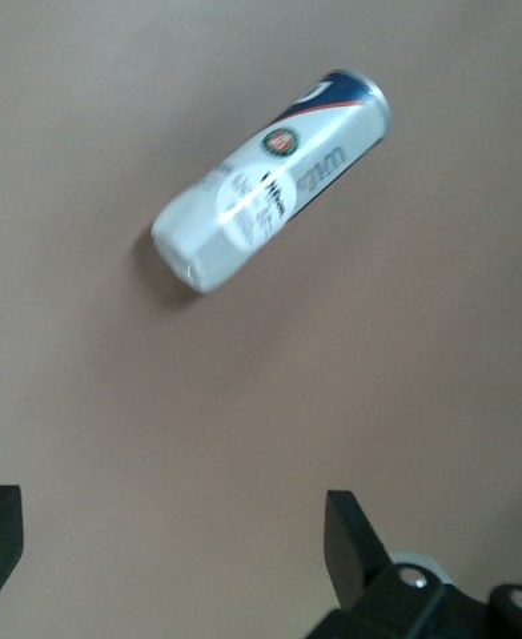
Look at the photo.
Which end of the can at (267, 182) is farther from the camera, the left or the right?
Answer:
the right end
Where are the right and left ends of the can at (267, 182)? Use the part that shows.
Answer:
(376, 85) and (170, 267)
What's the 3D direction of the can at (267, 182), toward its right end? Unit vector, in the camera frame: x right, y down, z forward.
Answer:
(0.69, -0.67, 0.27)
